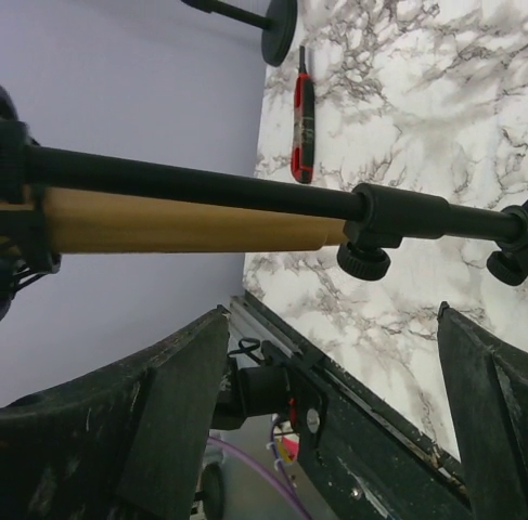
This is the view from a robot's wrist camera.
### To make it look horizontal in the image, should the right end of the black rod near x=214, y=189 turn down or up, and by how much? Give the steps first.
Ends: right x=365, y=209; left x=25, y=164
Result: turn it 7 degrees up

